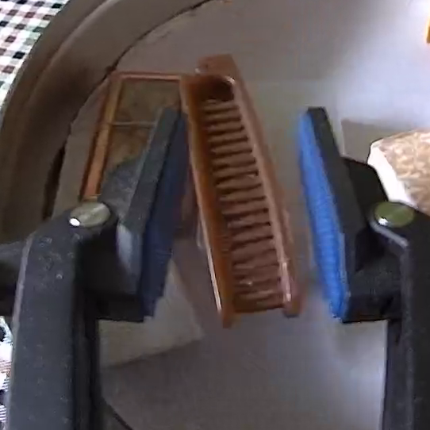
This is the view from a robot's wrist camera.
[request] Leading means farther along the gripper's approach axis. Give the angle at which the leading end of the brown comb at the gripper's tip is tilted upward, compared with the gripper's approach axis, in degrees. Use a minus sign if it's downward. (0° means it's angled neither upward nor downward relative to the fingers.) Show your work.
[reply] Ends: upper (209,57); lower (265,321)
Axis, lower to upper (right, down, forward): [-0.15, -0.87, 0.48]
Fingers: [0.03, -0.65, 0.76]
Result: 21
